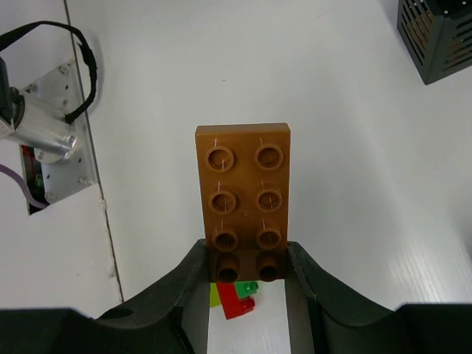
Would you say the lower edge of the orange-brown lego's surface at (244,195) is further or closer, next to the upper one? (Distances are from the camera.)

Further.

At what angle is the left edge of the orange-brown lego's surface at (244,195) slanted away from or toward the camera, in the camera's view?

Toward the camera by 2 degrees.

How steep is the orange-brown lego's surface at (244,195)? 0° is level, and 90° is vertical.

42 degrees.

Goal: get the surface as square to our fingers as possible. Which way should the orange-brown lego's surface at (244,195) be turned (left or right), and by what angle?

Turn it left by 3 degrees.

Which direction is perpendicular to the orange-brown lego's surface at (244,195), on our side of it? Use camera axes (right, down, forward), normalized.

[0.00, 0.40, -0.92]

